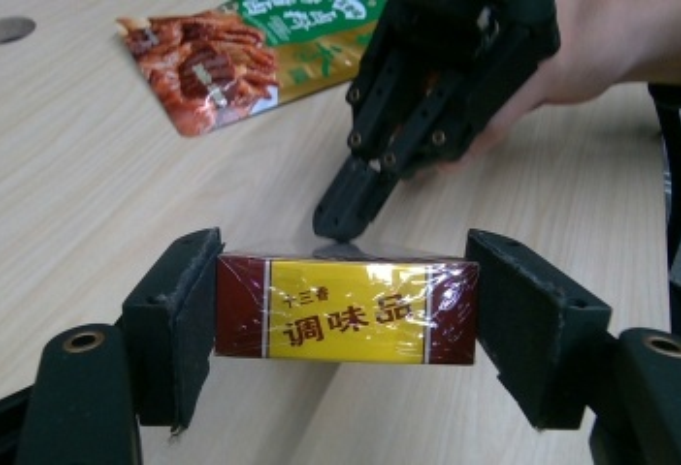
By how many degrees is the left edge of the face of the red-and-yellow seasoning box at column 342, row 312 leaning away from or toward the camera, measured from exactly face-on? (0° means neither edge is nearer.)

1 degree toward.

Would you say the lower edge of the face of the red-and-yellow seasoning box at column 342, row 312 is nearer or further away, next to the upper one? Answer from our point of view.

Further away.

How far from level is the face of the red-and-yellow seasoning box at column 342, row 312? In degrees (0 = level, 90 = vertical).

44 degrees.

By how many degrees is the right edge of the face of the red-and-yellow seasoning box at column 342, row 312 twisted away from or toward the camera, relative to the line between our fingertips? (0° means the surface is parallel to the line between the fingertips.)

4 degrees toward.

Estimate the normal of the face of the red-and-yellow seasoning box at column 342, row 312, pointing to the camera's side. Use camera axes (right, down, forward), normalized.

x=0.01, y=0.12, z=-0.99

